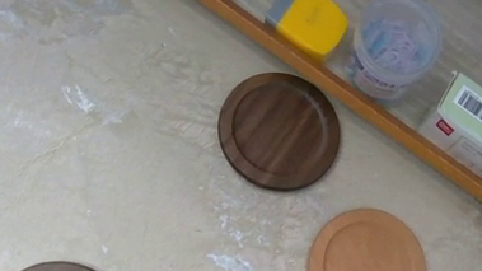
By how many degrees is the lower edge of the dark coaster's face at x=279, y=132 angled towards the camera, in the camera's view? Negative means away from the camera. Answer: 25
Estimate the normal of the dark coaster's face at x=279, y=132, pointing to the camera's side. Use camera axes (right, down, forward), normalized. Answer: x=0.05, y=-0.41, z=-0.91
